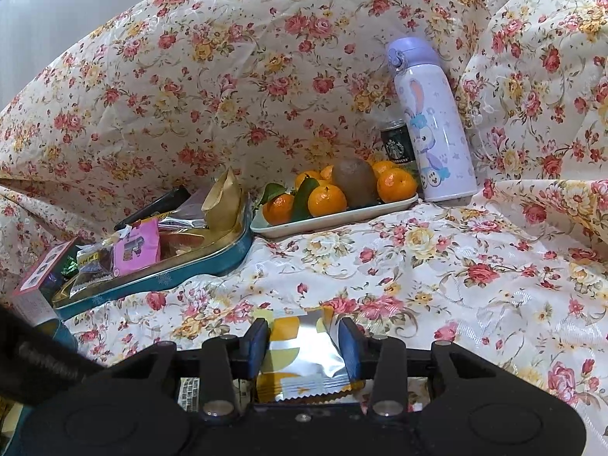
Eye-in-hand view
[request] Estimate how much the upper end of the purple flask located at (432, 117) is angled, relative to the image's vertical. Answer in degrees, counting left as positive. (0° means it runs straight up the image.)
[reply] 17
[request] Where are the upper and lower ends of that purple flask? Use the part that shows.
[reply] (403, 37) and (452, 199)
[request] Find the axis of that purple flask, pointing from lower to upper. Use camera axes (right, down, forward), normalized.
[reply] [-0.23, -0.97, -0.05]
